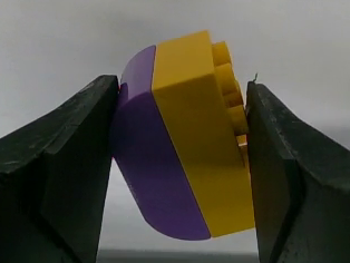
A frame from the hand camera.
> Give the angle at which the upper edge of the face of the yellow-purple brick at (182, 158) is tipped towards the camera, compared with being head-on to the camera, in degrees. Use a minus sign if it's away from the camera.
42
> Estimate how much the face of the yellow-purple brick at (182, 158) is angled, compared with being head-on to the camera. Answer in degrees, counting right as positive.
-2
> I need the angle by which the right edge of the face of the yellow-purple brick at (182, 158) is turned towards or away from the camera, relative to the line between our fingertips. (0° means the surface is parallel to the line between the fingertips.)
away by 1°
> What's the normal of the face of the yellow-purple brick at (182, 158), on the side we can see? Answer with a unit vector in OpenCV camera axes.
(-0.04, 0.62, -0.78)
